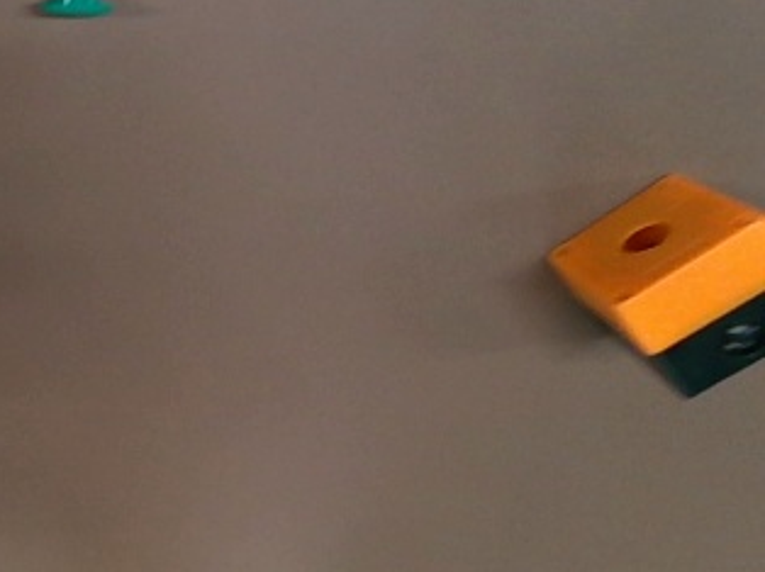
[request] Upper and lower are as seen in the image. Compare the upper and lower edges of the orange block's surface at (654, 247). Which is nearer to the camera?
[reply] the lower edge
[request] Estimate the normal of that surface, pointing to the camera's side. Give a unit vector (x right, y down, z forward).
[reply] (-0.55, -0.71, -0.44)
